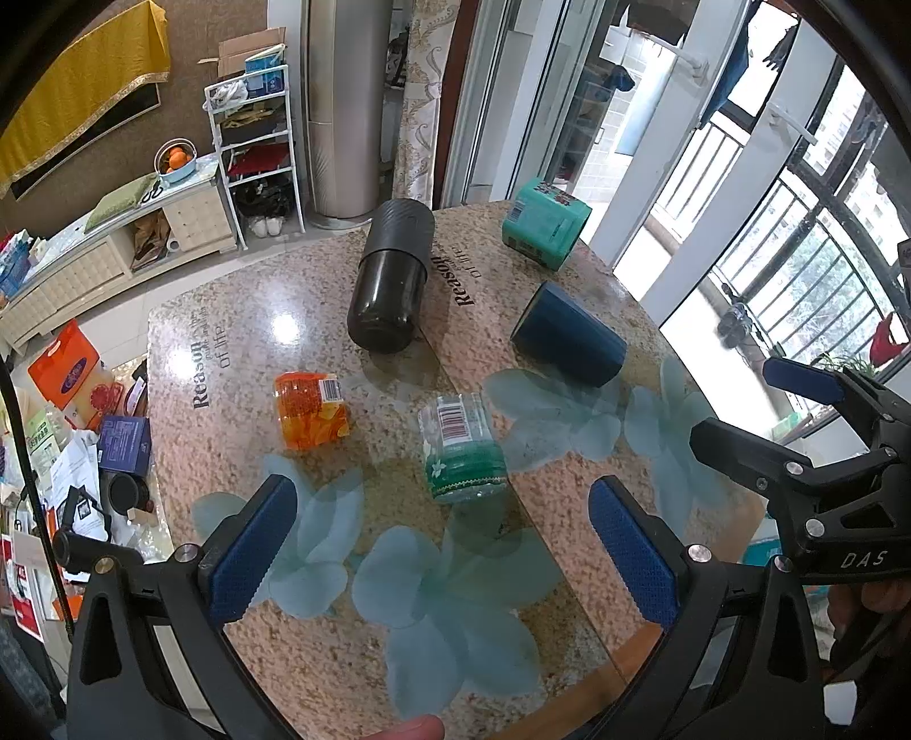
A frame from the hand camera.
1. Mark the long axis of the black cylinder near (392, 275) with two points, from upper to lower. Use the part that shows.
(408, 199) and (378, 352)
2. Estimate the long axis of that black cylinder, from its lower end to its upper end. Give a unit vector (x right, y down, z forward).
(0.07, -0.93, 0.36)
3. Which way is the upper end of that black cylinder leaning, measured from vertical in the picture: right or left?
Right
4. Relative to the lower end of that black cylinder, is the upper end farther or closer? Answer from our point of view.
Farther
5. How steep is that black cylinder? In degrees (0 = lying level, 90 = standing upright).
10°
